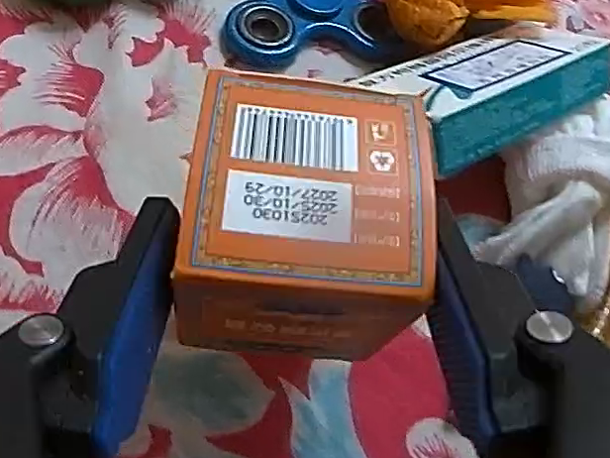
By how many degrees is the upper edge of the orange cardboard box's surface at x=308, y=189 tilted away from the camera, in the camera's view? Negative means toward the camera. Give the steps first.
Normal (right, down, forward): [0.14, -0.37, -0.92]
Result: 25
